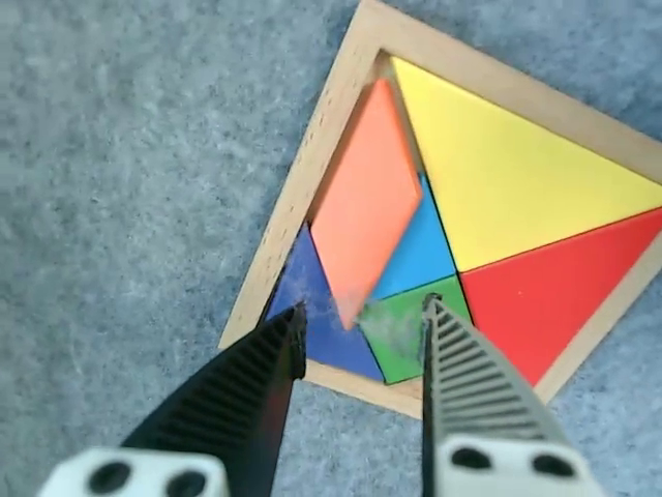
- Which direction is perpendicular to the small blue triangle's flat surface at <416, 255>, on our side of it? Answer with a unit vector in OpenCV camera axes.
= (0.00, 0.44, -0.90)
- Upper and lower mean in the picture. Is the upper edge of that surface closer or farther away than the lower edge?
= closer
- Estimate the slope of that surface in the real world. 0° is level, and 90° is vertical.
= 1°
